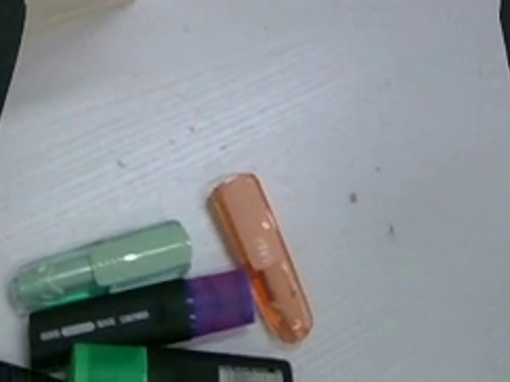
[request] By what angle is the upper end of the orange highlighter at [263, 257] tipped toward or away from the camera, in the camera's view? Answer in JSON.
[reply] {"direction": "away", "degrees": 3}
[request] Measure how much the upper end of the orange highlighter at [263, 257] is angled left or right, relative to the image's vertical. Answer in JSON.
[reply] {"direction": "left", "degrees": 24}
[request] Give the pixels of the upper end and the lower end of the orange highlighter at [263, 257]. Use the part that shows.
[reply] [228, 179] and [300, 341]
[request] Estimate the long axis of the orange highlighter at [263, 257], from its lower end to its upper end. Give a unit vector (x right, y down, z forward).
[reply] (-0.43, -0.89, 0.12)
